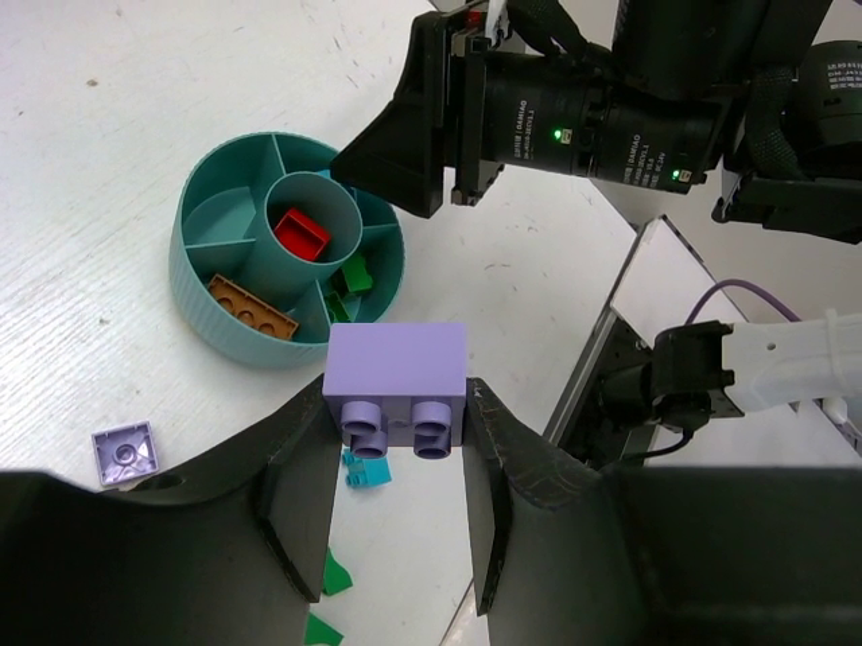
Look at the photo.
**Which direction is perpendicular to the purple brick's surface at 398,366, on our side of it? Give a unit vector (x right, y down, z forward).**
(-0.02, -0.50, -0.87)

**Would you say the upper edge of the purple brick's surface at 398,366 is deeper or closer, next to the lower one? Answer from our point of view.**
Deeper.

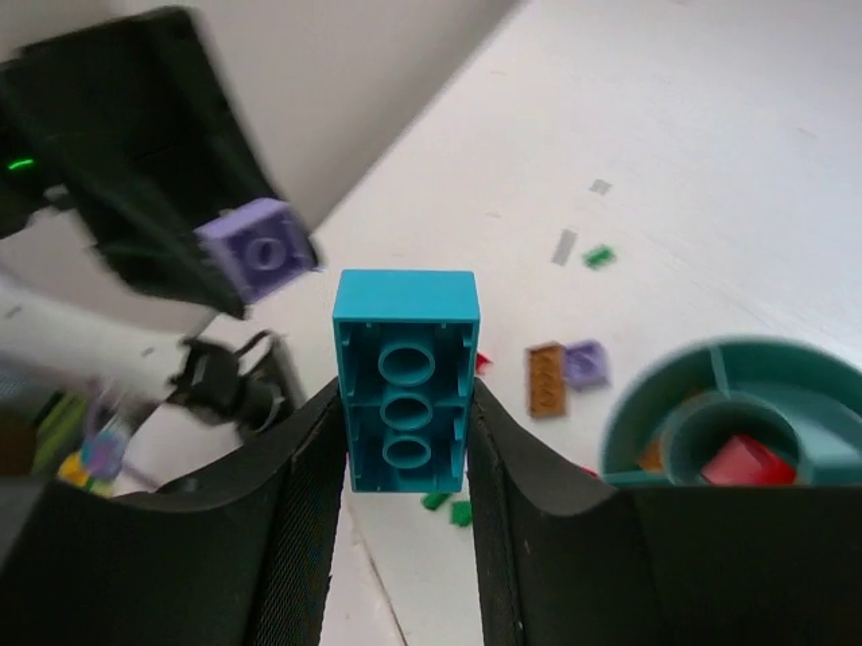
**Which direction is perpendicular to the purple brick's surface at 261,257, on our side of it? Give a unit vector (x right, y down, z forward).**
(0.59, 0.31, -0.74)

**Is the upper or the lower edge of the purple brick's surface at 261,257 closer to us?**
The upper edge.

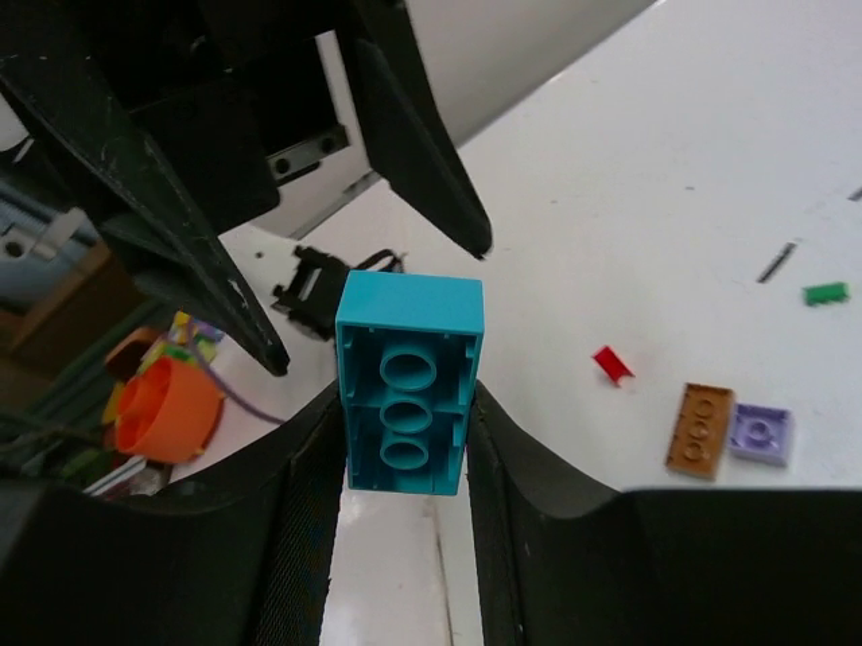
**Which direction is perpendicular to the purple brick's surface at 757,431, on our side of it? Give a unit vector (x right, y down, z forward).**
(-0.60, -0.39, -0.70)

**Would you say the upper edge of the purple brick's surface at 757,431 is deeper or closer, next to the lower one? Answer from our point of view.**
Deeper.

